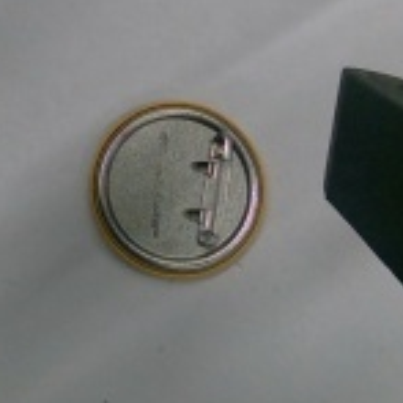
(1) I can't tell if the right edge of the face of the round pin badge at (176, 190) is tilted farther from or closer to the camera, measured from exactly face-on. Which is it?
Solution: Farther
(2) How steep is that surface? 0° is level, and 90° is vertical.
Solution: 2°
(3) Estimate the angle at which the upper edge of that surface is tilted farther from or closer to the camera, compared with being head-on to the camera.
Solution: Farther by 5°
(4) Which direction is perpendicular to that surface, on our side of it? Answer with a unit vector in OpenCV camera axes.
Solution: x=0.19, y=-0.07, z=-0.98
